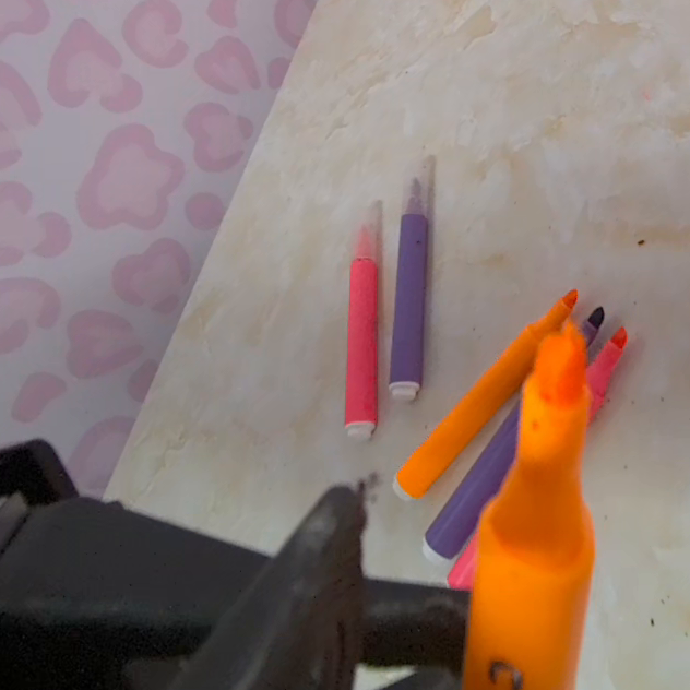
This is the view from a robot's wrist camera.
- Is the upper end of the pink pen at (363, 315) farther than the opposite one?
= Yes
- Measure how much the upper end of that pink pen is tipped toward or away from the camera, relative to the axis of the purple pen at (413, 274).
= 6° away from the camera
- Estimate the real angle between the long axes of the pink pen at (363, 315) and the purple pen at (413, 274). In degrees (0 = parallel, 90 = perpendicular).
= 7°
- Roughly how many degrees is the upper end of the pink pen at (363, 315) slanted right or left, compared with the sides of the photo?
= 2° right
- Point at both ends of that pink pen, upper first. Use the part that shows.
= (368, 201) and (359, 438)
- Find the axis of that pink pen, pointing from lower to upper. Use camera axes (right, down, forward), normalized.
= x=0.02, y=-0.85, z=0.52
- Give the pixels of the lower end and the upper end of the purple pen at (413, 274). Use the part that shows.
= (403, 401) and (421, 156)
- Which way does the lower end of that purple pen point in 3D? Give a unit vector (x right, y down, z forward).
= x=-0.09, y=0.90, z=-0.43
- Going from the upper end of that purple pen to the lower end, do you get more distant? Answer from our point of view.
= No
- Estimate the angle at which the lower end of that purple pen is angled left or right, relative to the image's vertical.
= 4° left
